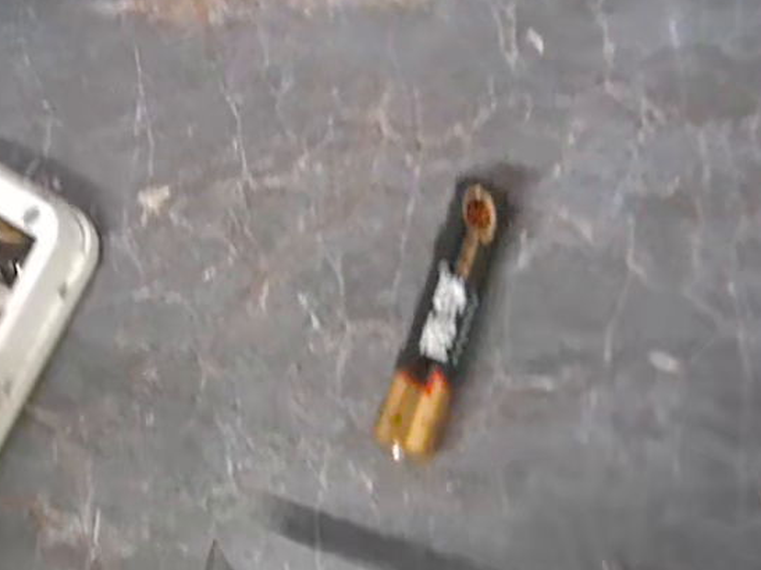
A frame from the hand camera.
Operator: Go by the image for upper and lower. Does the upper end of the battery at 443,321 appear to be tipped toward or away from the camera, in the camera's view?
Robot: Away.
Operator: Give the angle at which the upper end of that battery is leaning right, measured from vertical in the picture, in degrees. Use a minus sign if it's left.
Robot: 18
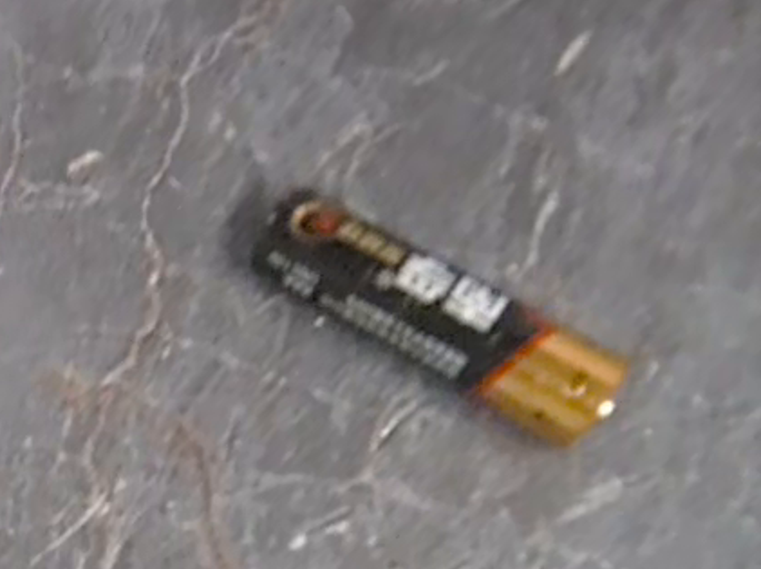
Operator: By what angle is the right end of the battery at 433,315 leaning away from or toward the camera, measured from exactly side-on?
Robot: 2° toward.
